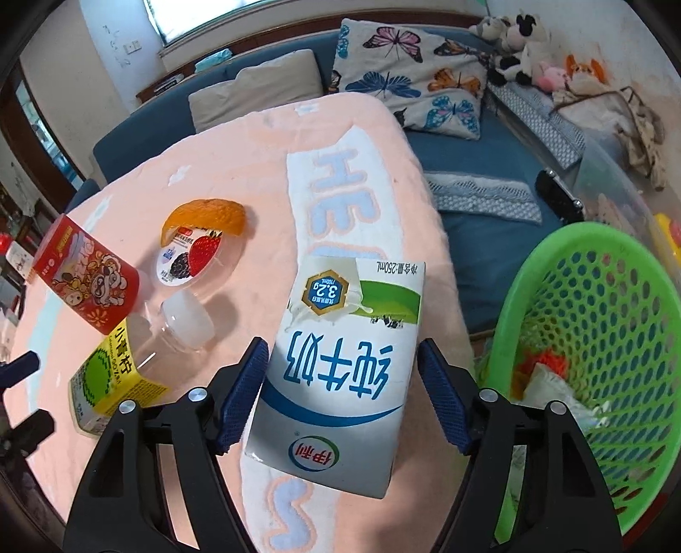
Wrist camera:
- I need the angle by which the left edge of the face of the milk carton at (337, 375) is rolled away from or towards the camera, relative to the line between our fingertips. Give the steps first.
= Normal (right, down, forward): (-0.24, -0.49, -0.84)
Line between the fingertips: (1.00, 0.00, -0.01)
Result: Away from the camera by 13 degrees.
